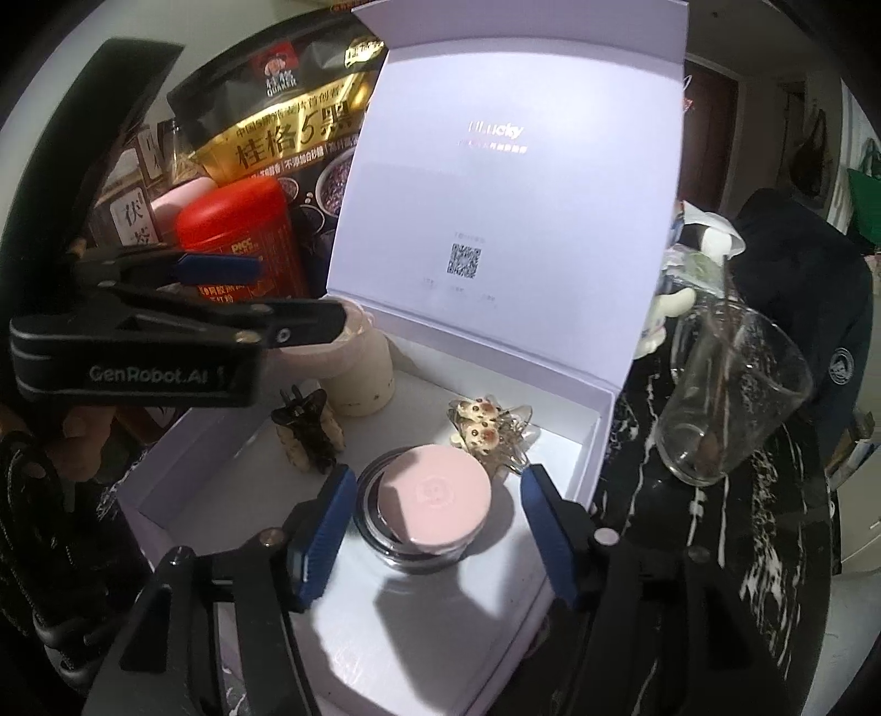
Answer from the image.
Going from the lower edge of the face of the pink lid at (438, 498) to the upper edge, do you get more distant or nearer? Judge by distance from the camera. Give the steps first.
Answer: Normal (right, down, forward): x=-0.07, y=-0.72, z=-0.69
Result: more distant
